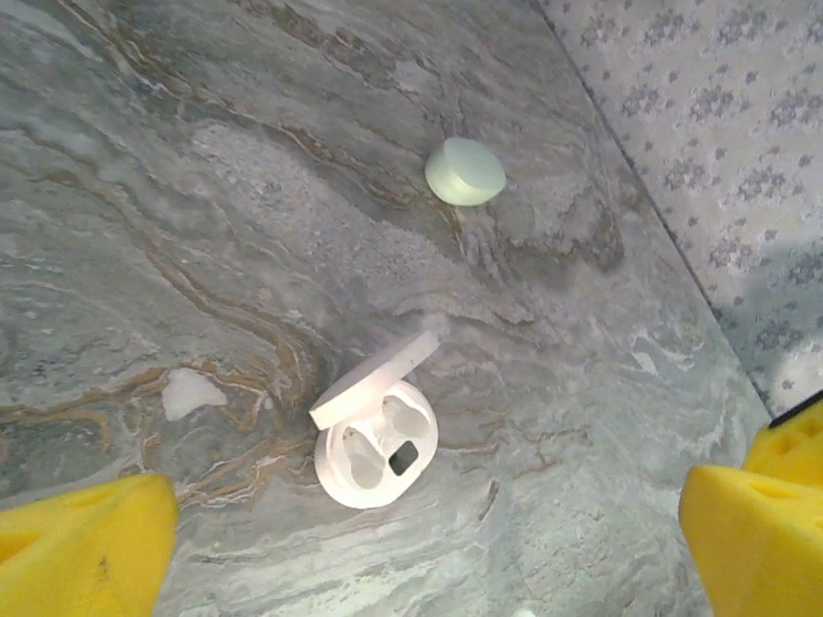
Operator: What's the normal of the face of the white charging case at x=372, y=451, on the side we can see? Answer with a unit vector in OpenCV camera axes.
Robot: [0.59, -0.41, -0.69]
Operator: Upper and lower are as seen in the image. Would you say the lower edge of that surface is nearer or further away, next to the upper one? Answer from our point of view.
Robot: nearer
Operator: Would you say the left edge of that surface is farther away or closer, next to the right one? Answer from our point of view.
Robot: closer
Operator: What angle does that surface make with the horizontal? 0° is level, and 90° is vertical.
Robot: 1 deg
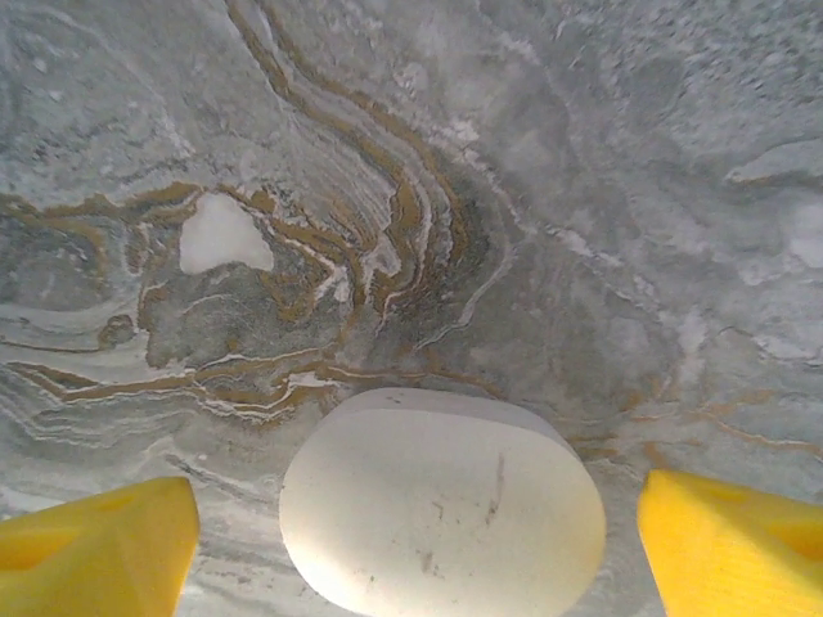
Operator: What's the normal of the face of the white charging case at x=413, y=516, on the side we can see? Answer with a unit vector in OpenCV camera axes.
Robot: [-0.09, -0.04, -1.00]
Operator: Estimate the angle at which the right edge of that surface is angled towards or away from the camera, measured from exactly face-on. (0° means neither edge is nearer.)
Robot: 5 deg towards the camera
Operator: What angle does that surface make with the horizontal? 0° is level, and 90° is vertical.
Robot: 9 deg
